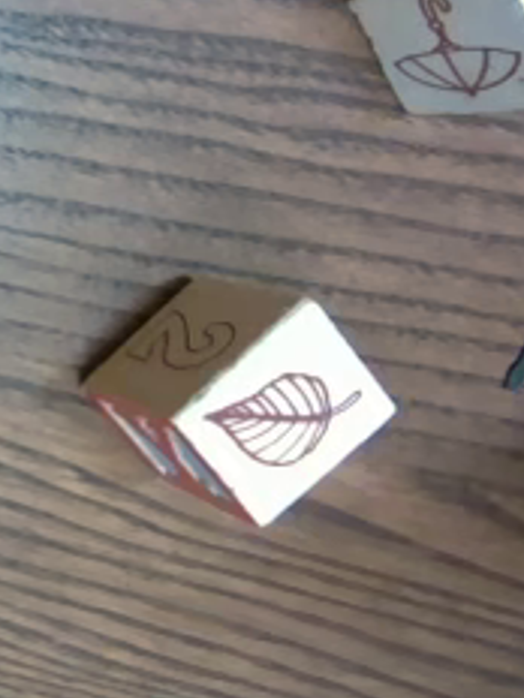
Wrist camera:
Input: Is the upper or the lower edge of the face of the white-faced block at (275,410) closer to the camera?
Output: Upper
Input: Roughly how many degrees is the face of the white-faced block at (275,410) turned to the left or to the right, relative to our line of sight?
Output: Right by 39 deg
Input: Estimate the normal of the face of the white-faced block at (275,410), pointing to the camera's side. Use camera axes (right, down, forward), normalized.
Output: [0.61, 0.13, -0.78]
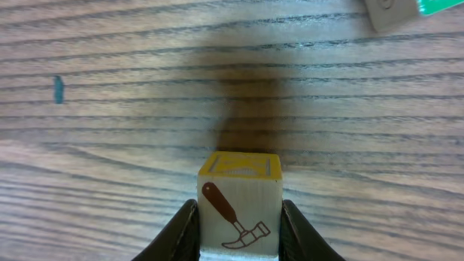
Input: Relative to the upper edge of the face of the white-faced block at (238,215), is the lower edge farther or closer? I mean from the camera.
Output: Farther
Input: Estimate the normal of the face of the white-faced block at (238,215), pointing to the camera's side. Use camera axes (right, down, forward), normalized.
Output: [-0.11, 0.13, -0.99]
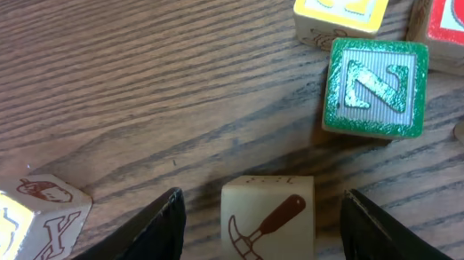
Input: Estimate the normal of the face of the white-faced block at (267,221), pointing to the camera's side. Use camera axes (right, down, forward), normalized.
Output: [-0.27, -0.02, -0.96]
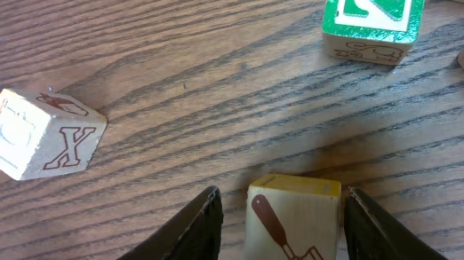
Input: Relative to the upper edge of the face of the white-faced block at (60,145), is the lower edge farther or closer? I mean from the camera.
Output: Farther
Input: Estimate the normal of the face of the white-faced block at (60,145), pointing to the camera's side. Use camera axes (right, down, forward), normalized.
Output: [0.82, 0.44, -0.35]
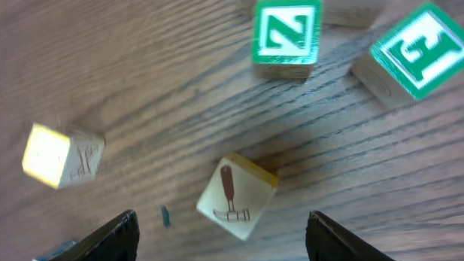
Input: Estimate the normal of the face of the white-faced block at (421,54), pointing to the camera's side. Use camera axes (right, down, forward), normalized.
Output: [-0.24, -0.01, -0.97]
